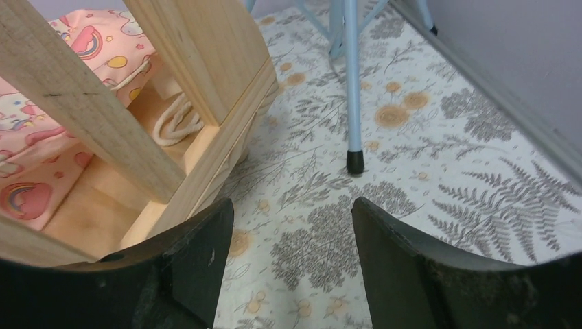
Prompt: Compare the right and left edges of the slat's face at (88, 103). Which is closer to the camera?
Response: the left edge

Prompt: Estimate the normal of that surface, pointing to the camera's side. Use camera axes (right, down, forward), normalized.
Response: (0.87, 0.24, -0.42)

